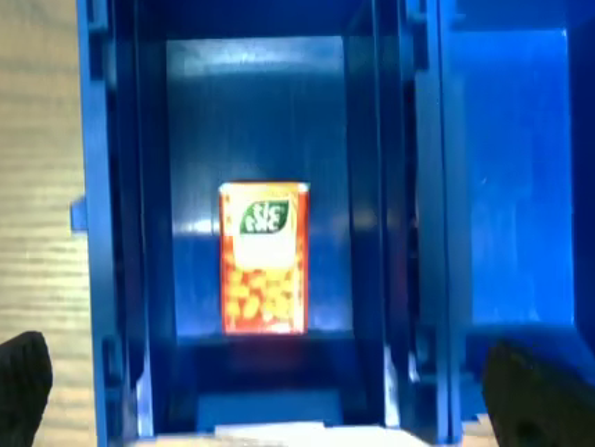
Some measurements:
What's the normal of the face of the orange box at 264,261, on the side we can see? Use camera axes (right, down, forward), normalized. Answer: (-0.01, 0.16, -0.99)
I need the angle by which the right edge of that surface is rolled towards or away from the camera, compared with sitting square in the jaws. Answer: towards by 2 deg
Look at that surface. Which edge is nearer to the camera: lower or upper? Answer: upper
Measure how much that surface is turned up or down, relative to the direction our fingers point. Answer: up by 20 deg
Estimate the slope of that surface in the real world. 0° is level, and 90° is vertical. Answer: 7 deg
